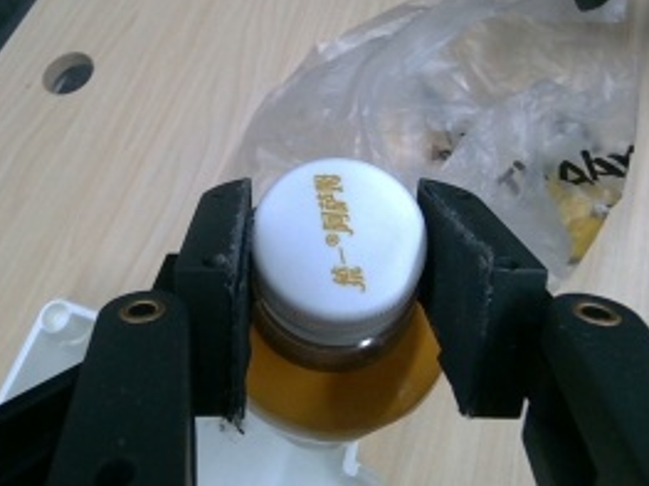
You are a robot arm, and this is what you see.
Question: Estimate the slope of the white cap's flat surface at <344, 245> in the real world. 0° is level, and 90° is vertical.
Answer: 10°

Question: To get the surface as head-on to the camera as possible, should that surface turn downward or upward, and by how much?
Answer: turn it 27° downward

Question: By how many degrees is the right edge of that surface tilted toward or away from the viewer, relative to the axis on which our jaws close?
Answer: 0°

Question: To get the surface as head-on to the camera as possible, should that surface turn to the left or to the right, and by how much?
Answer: turn it 6° to the left

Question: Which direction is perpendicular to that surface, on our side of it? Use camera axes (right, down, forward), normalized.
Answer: (0.06, -0.46, -0.88)

